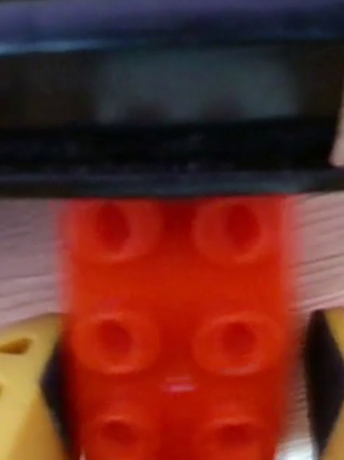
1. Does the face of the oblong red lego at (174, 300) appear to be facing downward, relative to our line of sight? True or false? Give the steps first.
Normal (right, down, forward): x=-0.04, y=0.18, z=-0.98
Result: true
